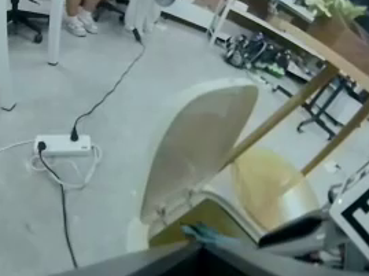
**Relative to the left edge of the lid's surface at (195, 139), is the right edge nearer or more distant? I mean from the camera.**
more distant

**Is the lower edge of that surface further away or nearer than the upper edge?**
further away

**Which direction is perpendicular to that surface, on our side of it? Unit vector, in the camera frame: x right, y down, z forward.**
[0.63, 0.66, -0.41]

